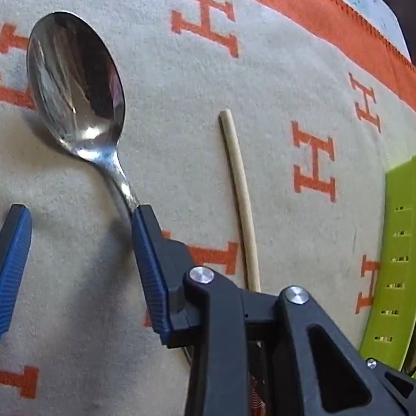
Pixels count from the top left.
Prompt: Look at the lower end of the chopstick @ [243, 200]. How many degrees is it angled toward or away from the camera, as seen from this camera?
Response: Away by 1 deg.

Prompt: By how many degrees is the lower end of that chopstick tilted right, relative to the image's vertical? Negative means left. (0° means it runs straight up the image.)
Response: 9

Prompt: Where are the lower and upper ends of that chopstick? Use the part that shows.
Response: [254, 293] and [224, 109]

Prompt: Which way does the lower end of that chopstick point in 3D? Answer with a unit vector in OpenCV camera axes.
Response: [0.17, 0.98, 0.01]

